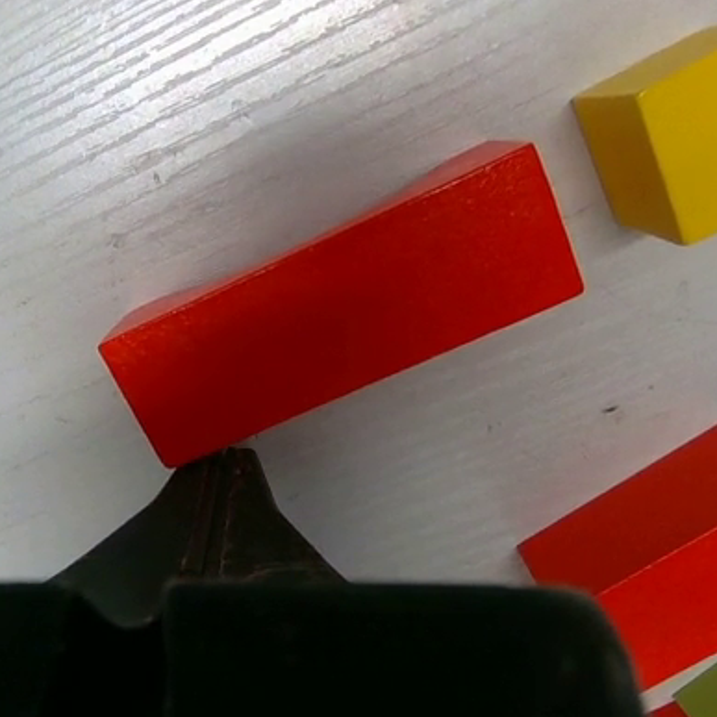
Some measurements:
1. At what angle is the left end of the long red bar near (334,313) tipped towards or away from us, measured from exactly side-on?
Away by 3°
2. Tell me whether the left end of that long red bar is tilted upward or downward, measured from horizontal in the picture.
Down
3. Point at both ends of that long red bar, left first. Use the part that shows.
(125,407) and (561,212)
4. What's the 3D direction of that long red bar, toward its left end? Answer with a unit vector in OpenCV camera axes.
(-0.92, 0.40, 0.04)
